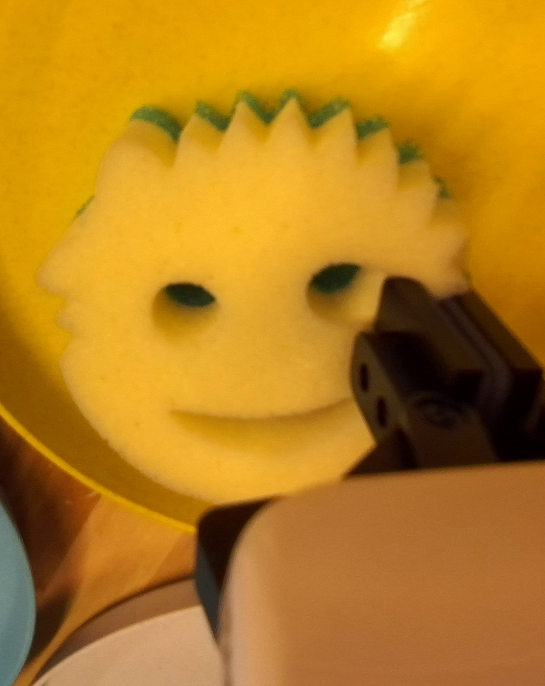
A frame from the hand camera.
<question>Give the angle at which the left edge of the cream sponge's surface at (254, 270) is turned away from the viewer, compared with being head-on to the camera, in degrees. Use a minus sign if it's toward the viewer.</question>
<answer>-3</answer>
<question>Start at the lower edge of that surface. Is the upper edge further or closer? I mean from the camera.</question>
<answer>closer</answer>
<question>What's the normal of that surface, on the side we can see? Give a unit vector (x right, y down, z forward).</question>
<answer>(0.06, 0.44, -0.90)</answer>
